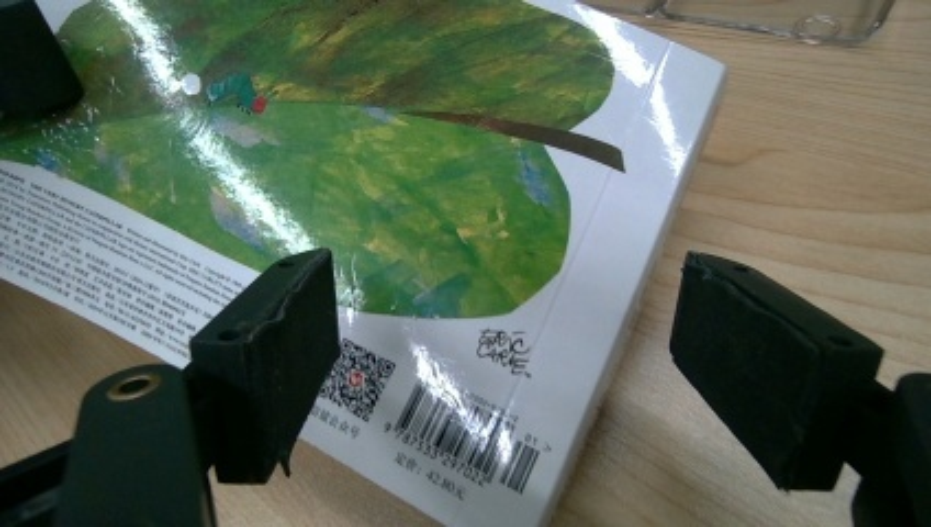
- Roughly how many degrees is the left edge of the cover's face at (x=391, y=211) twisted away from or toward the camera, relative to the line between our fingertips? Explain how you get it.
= Normal (right, down, forward): x=-0.07, y=-0.20, z=-0.98
Line between the fingertips: x=1.00, y=0.01, z=0.01
Result: away from the camera by 4 degrees
